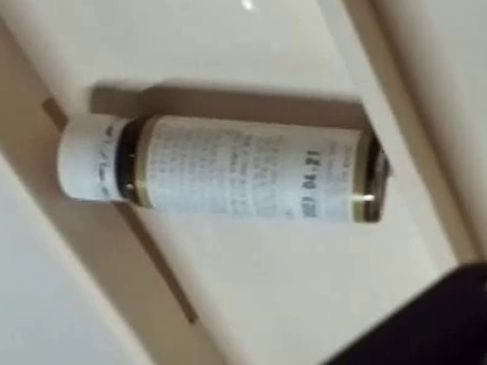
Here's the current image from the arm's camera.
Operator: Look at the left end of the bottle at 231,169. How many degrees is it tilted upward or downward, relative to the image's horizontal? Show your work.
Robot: Ends: left 57,154; right 387,183
Result: 5 degrees upward
